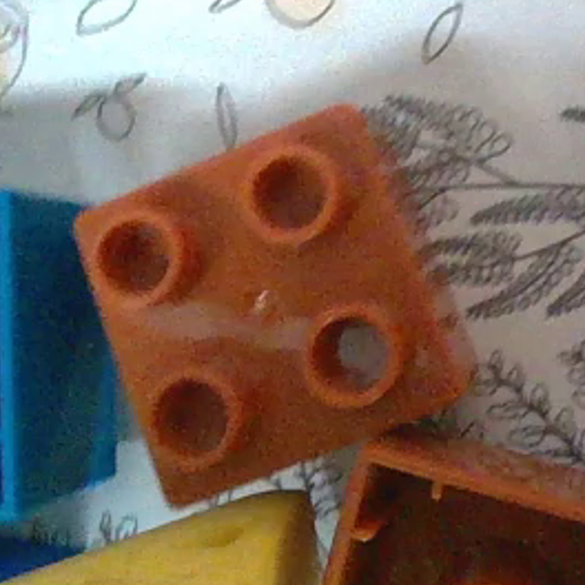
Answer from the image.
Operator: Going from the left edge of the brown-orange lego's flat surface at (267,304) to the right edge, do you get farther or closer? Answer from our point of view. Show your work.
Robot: Normal (right, down, forward): x=-0.29, y=-0.02, z=-0.96
Result: closer
